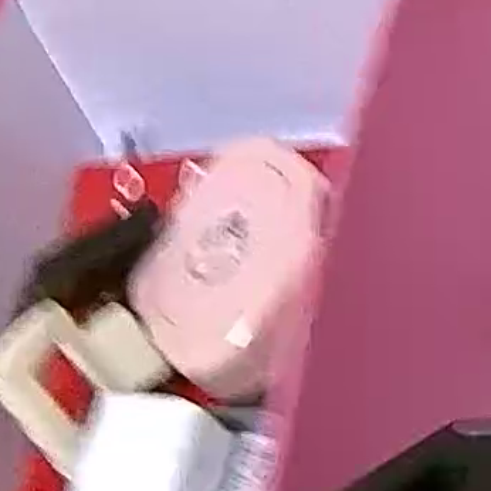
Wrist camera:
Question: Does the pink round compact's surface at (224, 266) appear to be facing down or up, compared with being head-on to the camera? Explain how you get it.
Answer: Normal (right, down, forward): [-0.59, -0.53, -0.61]
Result: Up

